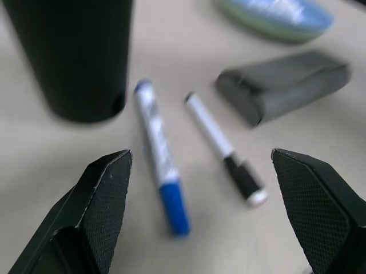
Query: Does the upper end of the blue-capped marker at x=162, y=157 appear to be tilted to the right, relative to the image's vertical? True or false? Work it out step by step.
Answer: Ends: upper x=140, y=80; lower x=184, y=236
Result: false
